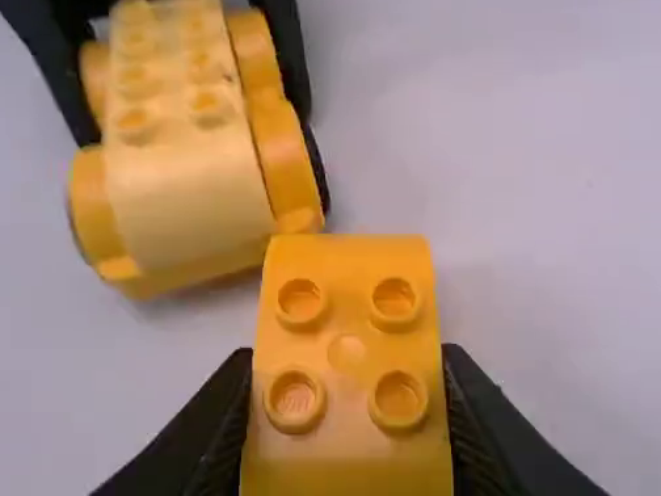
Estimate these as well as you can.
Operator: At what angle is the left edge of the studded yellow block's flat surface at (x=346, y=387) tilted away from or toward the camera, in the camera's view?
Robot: 0 deg
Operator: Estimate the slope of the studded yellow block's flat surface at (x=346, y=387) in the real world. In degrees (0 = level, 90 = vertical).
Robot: 6 deg
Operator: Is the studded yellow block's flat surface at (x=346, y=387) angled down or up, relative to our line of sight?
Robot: up
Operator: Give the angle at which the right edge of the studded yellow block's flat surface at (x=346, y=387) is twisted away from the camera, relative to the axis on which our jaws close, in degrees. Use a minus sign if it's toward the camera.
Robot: 1
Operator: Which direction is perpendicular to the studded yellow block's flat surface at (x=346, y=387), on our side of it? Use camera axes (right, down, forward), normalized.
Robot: x=-0.03, y=-0.49, z=-0.87
